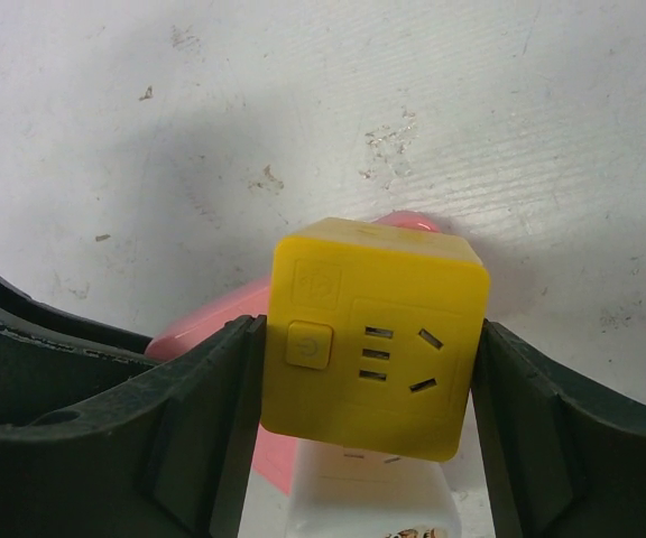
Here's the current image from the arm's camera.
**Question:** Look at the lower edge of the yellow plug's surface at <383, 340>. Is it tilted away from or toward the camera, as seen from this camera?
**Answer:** away

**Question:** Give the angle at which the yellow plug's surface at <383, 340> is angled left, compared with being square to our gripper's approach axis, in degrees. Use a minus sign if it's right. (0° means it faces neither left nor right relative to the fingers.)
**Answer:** 7

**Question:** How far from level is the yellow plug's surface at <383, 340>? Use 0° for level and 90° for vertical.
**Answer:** 16°

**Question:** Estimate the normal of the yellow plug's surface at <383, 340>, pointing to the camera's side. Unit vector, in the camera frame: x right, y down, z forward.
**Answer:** x=-0.20, y=0.17, z=-0.97

